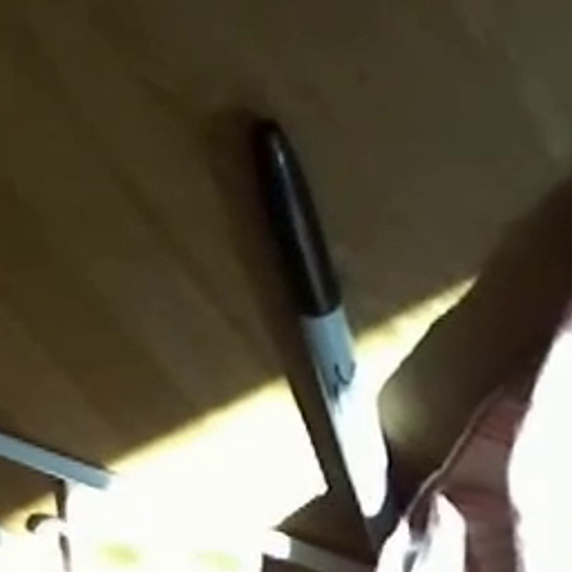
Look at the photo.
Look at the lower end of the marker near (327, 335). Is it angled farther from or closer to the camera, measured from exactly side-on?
farther
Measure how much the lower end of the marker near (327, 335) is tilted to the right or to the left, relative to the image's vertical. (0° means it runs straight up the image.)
right by 16 deg
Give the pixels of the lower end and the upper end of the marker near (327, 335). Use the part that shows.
(386, 540) and (266, 119)
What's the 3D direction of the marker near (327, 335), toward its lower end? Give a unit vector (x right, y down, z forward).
x=0.25, y=0.86, z=0.45
